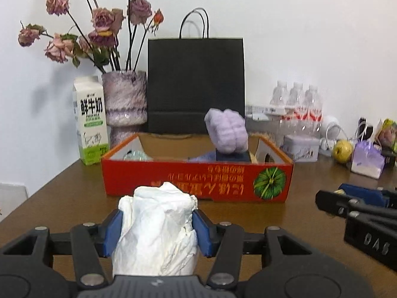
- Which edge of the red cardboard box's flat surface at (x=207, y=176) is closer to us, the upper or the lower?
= upper
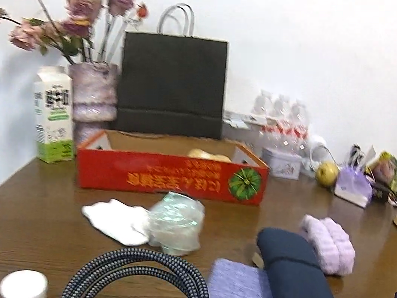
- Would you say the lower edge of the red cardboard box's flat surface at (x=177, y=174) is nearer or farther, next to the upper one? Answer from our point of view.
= farther
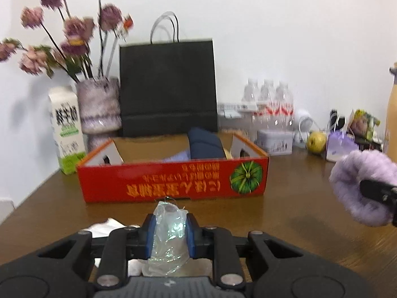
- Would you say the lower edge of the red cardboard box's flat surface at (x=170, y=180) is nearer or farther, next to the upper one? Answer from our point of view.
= farther
